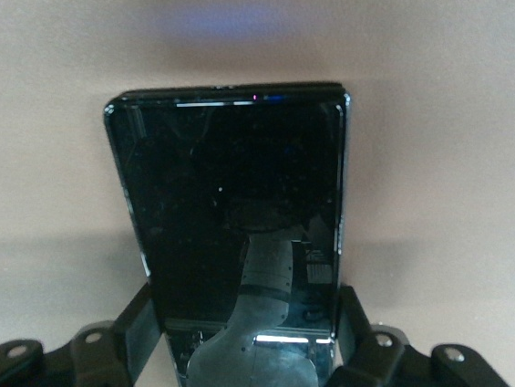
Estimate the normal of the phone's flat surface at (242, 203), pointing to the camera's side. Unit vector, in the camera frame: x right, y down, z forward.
x=-0.09, y=0.47, z=-0.88
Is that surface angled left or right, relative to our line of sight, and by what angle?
Left by 9 deg.
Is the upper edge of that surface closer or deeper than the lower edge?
Closer.
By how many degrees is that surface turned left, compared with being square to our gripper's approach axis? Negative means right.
4
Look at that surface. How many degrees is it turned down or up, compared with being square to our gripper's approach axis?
Down by 18 deg.
